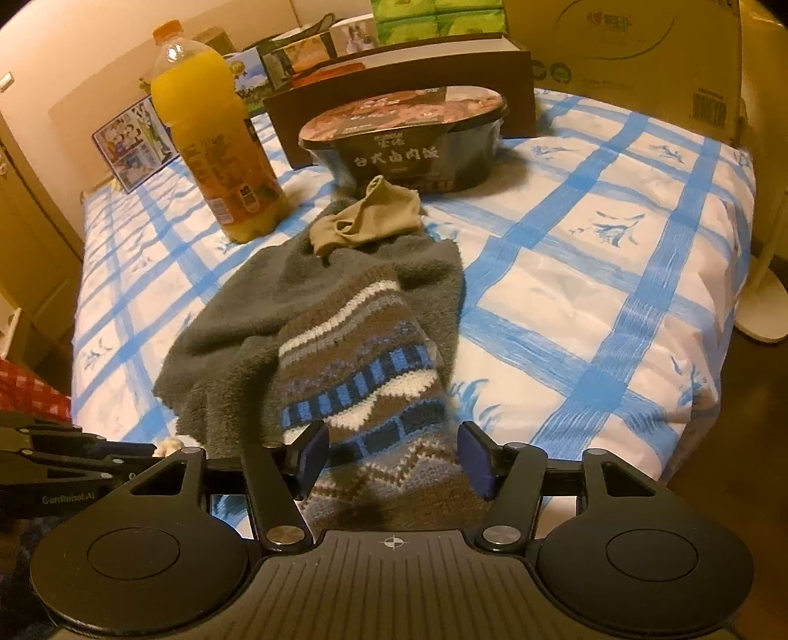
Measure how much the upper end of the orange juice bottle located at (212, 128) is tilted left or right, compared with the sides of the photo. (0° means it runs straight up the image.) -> 25° left.
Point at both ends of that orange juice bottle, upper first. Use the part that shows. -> (167, 22) and (264, 235)
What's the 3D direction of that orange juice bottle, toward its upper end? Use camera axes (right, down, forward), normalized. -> x=-0.27, y=-0.73, z=-0.63
